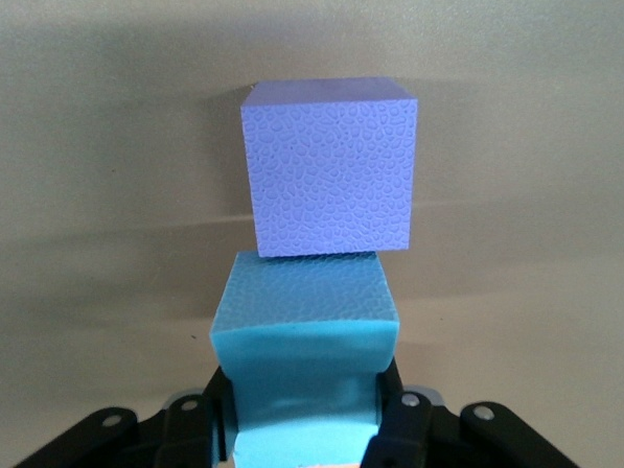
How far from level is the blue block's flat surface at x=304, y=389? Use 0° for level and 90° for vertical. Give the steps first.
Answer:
Normal (right, down, forward): (0.00, 0.39, -0.92)
Up: (0.00, 0.50, -0.87)
Result: 7°
